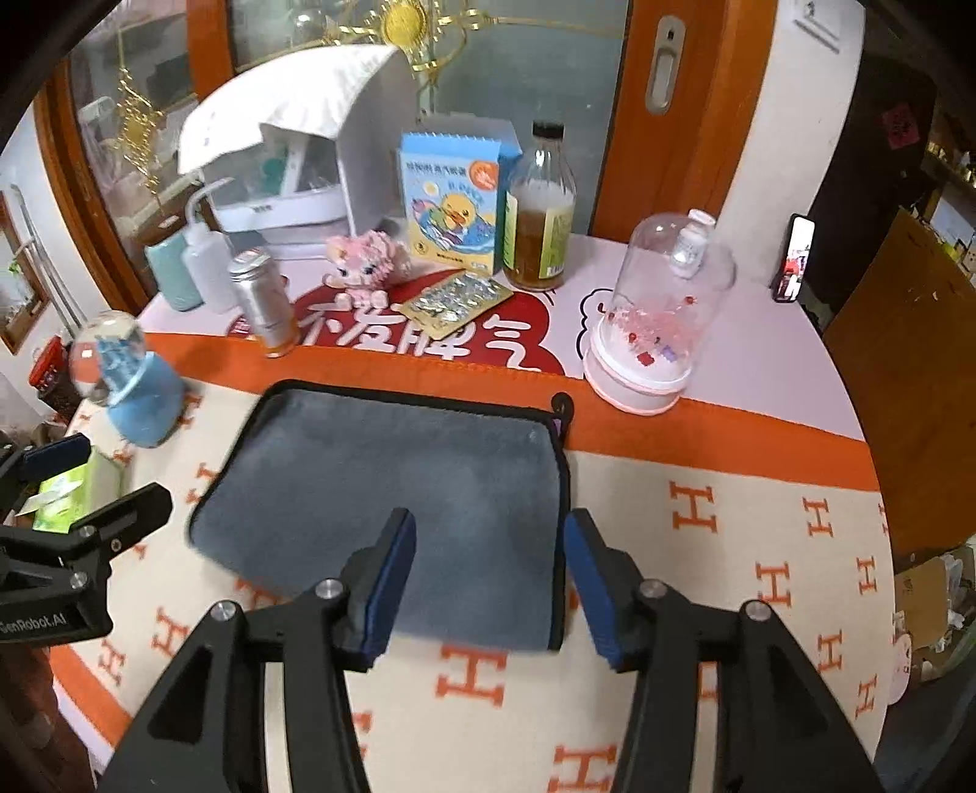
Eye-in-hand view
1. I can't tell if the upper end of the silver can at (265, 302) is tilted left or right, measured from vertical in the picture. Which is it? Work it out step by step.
Ends: upper (246, 250); lower (287, 353)
Result: left
